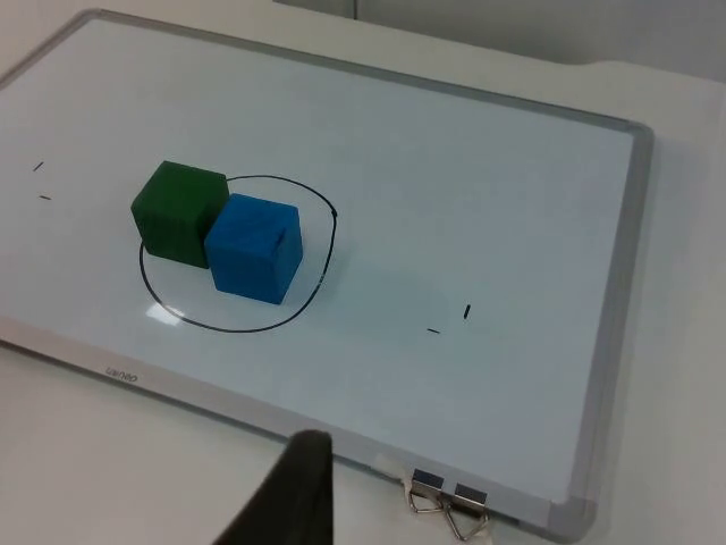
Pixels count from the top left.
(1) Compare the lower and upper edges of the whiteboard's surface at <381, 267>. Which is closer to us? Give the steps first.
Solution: Normal (right, down, forward): x=0.02, y=-0.67, z=-0.75
Result: the lower edge
